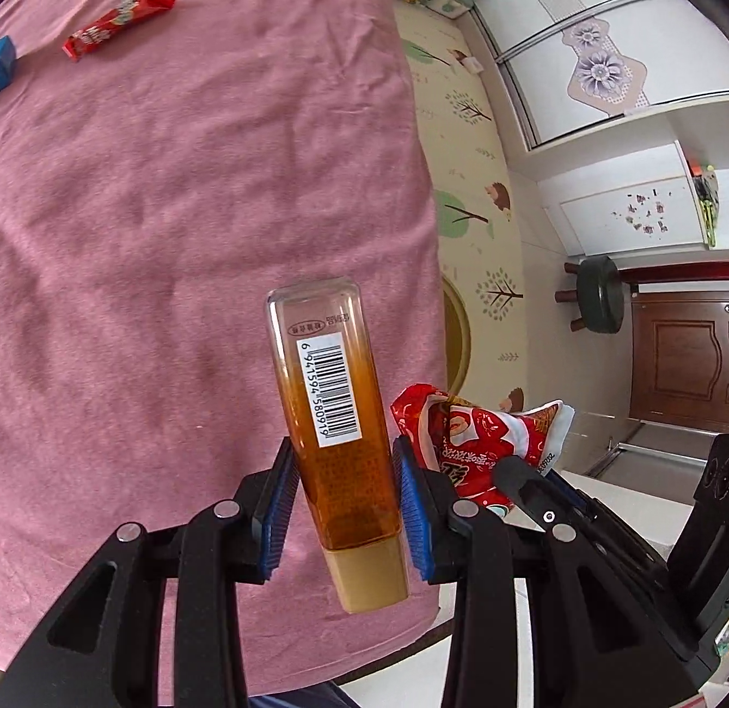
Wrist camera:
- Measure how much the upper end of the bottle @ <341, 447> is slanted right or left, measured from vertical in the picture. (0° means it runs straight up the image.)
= 11 deg left
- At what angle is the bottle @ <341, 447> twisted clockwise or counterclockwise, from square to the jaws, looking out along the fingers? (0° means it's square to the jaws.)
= 10 deg counterclockwise
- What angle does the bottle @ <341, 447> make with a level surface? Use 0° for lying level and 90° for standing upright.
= 1 deg
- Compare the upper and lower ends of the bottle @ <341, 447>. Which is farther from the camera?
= lower
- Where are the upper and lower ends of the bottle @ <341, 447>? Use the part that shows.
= <312, 282> and <373, 610>
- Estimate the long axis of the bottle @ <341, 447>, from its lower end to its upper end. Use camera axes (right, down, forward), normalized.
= [-0.16, -0.98, -0.08]
